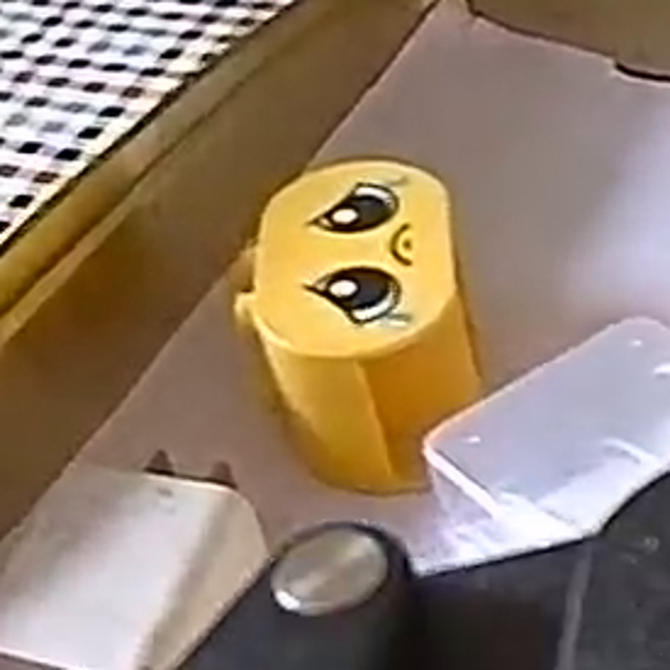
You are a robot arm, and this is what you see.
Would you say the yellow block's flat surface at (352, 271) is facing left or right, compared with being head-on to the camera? left
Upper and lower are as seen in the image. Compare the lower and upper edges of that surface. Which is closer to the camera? lower
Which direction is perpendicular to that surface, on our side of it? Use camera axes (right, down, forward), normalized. (-0.19, -0.79, -0.59)
